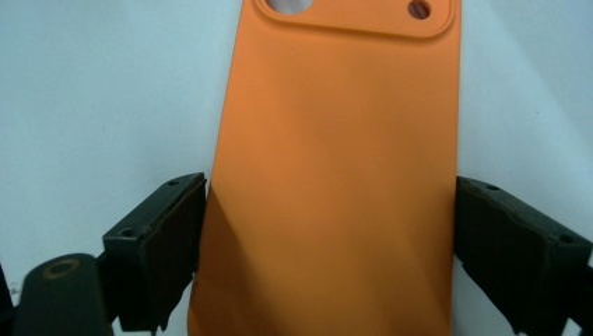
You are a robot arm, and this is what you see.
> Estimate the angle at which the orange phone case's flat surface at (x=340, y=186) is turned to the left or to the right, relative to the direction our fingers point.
1 deg left
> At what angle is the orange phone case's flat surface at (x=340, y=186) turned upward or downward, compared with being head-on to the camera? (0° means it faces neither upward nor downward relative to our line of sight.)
6 deg up
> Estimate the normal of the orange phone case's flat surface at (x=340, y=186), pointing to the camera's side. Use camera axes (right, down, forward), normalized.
(-0.01, -0.16, -0.99)
